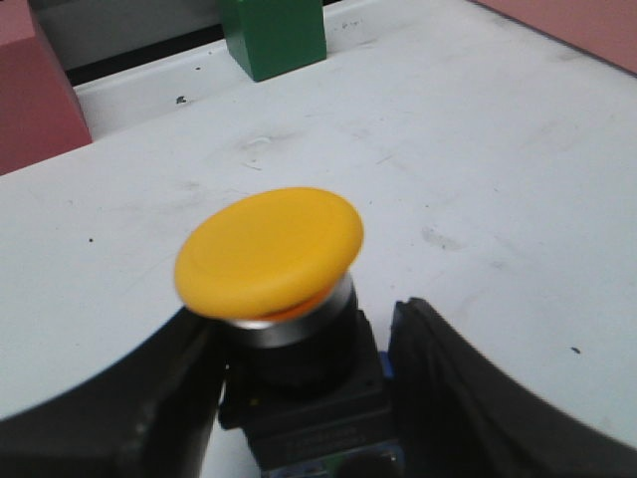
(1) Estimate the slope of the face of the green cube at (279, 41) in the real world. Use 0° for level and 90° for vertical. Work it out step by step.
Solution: Normal (right, down, forward): (0.41, 0.65, -0.64)
Up: (-0.10, -0.67, -0.74)
Result: 89 degrees
